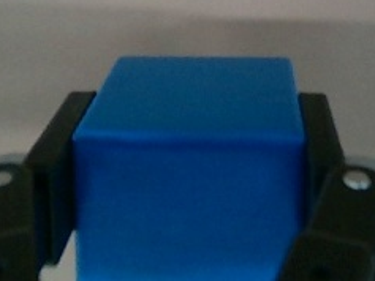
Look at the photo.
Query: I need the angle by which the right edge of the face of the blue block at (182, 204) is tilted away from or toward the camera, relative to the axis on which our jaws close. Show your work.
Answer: Normal (right, down, forward): [-0.09, 0.46, -0.89]
Line between the fingertips: [1.00, 0.00, -0.08]
Result: Toward the camera by 1 deg.
